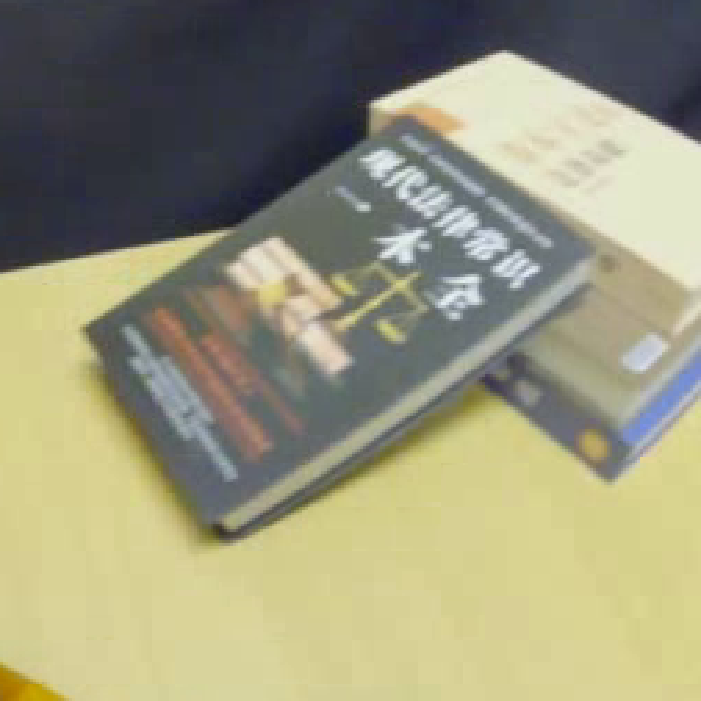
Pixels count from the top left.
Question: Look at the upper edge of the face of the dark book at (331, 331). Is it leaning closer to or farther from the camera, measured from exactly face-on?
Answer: Farther from the camera

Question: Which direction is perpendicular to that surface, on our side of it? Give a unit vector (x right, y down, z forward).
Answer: [-0.15, -0.48, -0.86]

